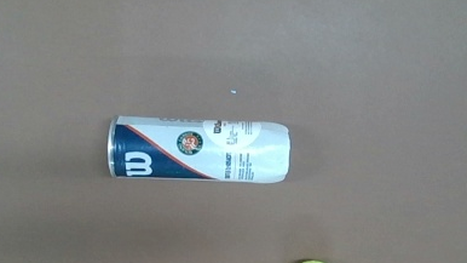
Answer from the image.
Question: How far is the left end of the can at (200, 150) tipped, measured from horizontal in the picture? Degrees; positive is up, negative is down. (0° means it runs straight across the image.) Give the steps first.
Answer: Ends: left (107, 145); right (289, 155)
Result: 3

